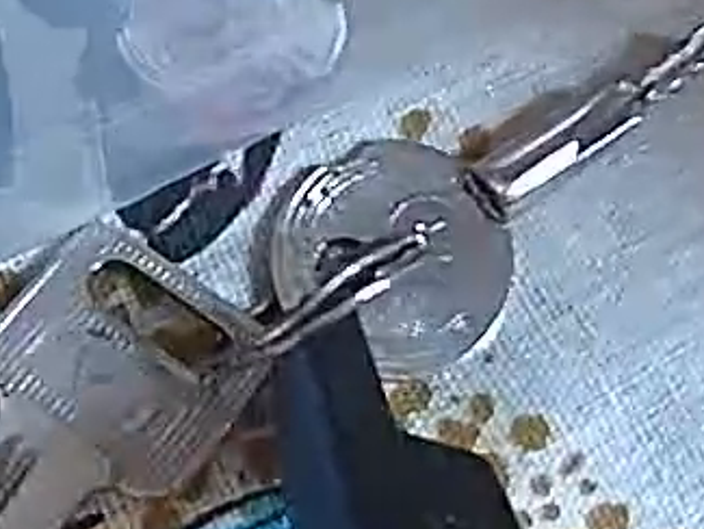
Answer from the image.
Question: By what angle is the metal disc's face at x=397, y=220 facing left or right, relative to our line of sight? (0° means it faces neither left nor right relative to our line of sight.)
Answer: 15 degrees right.

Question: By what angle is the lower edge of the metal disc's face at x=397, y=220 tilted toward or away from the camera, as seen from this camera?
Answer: 25 degrees toward the camera.

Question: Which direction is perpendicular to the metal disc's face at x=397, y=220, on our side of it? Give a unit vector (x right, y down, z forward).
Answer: (0.20, -0.37, -0.91)

